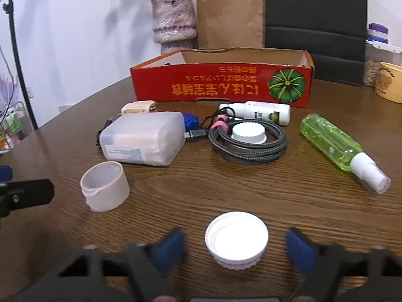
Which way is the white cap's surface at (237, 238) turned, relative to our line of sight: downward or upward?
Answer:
upward
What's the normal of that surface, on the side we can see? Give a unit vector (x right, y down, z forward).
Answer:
x=-0.13, y=-0.83, z=-0.54
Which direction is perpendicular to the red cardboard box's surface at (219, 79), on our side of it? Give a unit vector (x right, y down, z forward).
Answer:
x=-0.33, y=0.56, z=-0.76
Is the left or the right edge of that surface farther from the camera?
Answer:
the left edge
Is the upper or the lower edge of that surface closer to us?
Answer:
the upper edge
